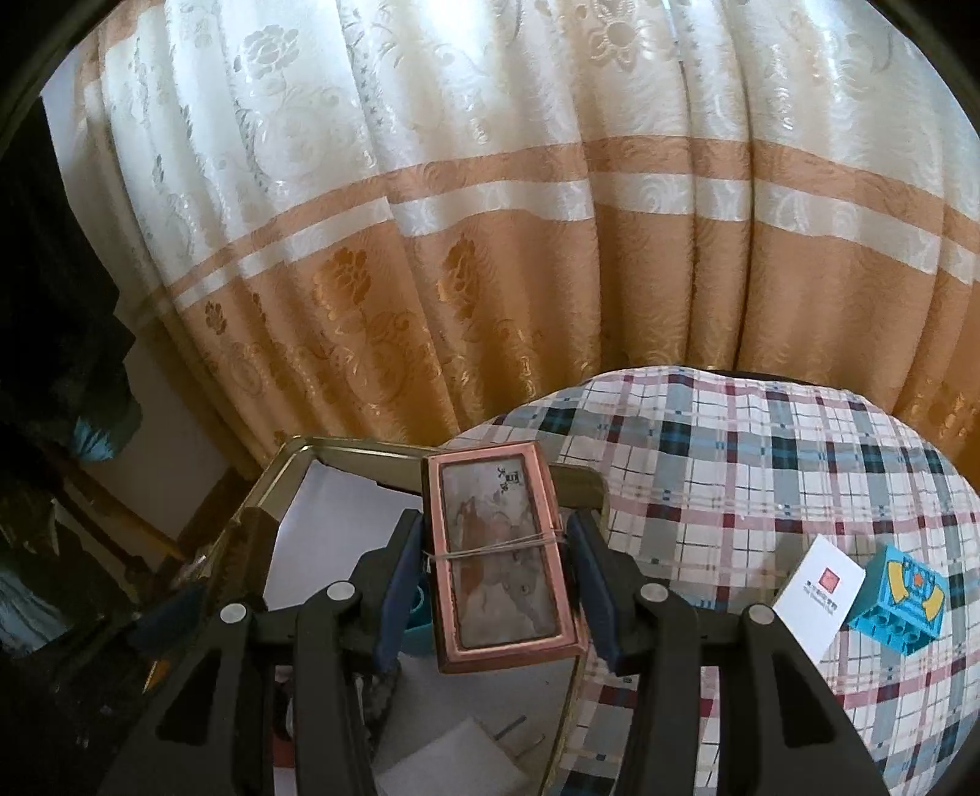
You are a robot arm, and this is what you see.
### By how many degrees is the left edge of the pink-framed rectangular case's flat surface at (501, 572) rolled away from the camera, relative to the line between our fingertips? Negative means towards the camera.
2

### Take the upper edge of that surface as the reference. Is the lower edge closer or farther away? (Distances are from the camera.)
Closer

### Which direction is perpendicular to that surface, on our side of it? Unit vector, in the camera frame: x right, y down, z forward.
x=-0.04, y=-0.67, z=-0.74

